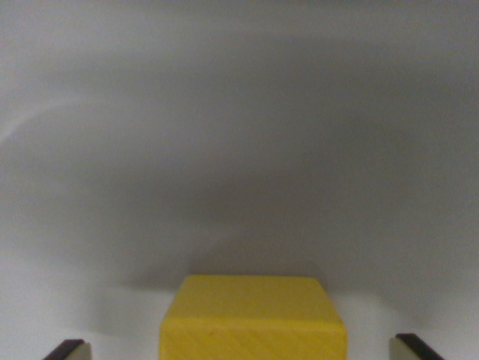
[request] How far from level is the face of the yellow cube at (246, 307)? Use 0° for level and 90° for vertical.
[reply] 89°
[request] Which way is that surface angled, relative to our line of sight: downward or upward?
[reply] Upward
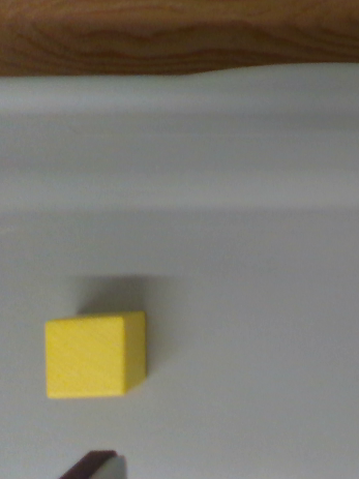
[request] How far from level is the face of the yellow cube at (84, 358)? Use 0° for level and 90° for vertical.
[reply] 4°
